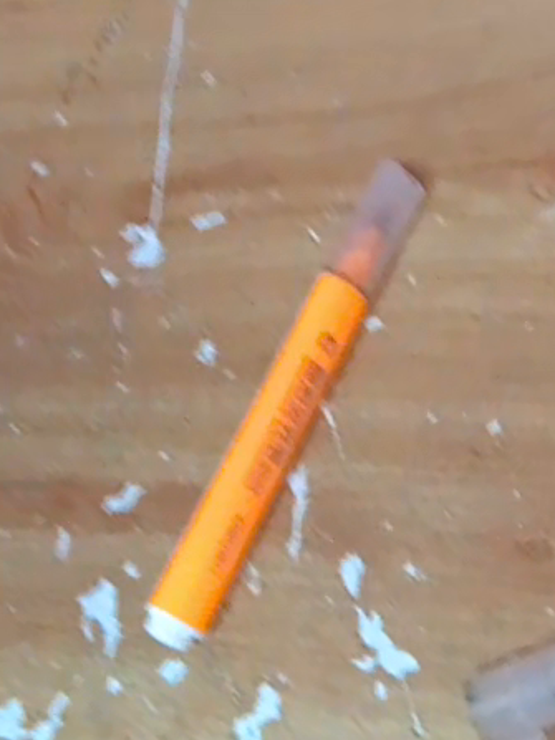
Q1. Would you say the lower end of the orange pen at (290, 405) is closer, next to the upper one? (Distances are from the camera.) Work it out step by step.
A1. Ends: lower (165, 646); upper (411, 172)
Axis, upper to lower (right, down, forward): (-0.47, 0.84, -0.27)
Result: yep

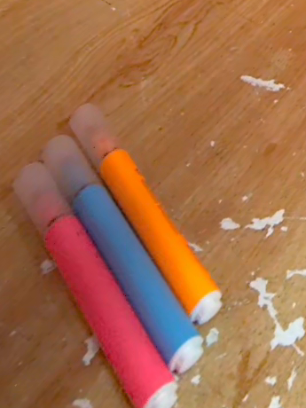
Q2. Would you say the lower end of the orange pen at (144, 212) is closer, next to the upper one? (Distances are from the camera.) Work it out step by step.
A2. Ends: lower (212, 317); upper (77, 109)
Axis, upper to lower (right, down, forward): (0.52, 0.71, -0.48)
Result: yep

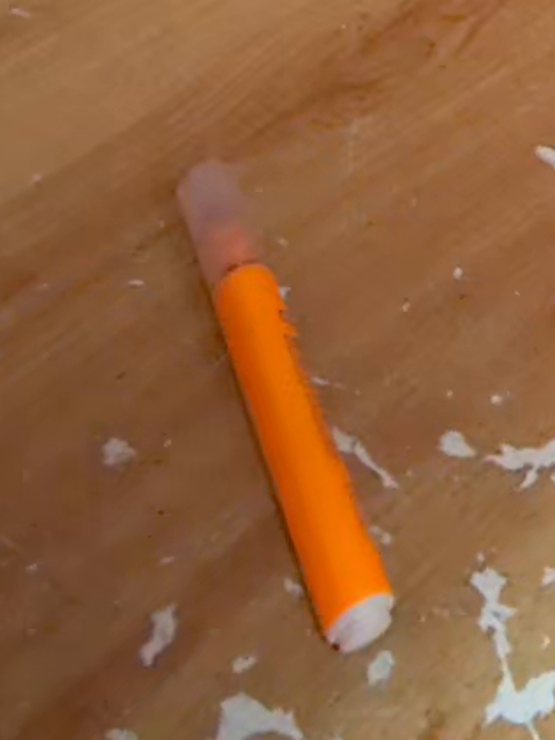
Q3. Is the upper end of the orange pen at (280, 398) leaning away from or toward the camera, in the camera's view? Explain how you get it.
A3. Ends: upper (200, 164); lower (365, 646)
Axis, lower to upper (right, down, forward): (-0.34, -0.82, 0.46)
Result: away

